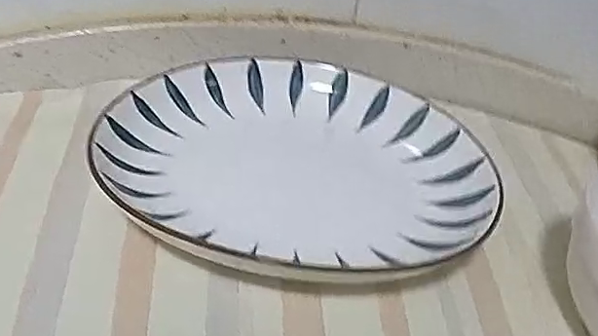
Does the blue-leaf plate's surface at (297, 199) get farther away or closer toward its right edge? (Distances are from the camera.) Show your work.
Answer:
Normal (right, down, forward): [0.12, -0.82, -0.56]
Result: Farther away.
